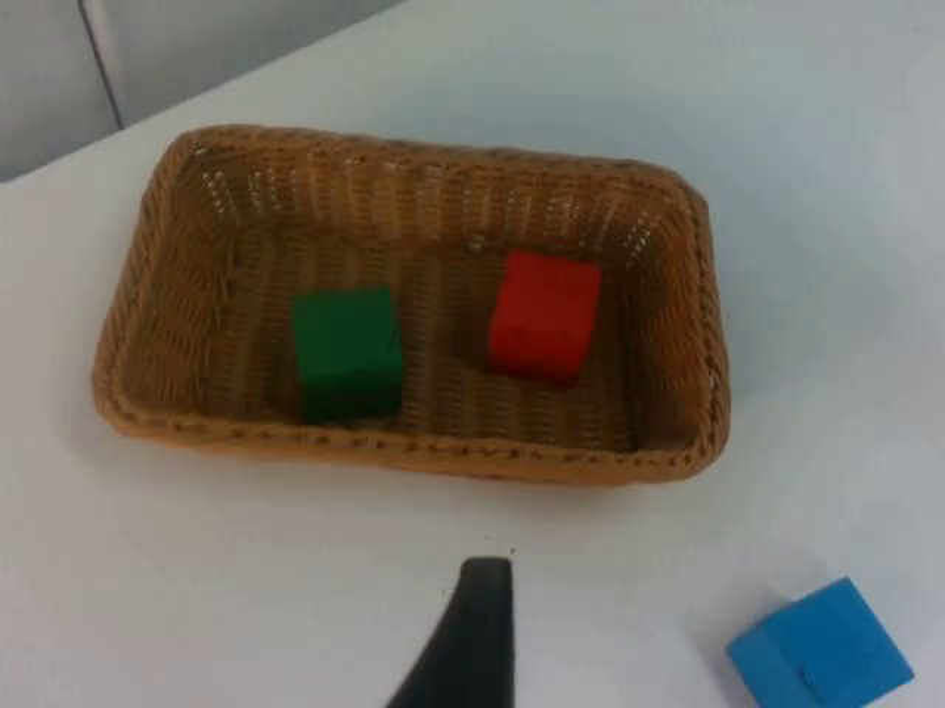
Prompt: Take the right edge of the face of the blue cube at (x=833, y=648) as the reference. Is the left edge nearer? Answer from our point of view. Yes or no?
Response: yes

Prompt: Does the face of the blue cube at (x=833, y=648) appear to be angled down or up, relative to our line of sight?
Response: up

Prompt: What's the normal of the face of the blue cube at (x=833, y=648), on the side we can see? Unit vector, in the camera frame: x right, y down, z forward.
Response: (0.07, -0.54, -0.84)

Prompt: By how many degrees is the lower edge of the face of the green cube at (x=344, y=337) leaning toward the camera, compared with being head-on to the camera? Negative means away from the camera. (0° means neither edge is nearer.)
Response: 34

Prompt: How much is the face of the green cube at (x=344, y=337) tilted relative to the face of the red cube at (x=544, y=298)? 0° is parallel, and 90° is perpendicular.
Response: 2°

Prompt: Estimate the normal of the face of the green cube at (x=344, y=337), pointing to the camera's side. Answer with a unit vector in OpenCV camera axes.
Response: (0.08, -0.54, -0.84)

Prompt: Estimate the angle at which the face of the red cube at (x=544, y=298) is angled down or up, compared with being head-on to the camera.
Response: up by 35°

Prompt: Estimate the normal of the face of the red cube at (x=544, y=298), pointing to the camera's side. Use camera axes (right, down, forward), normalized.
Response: (0.06, -0.52, -0.85)

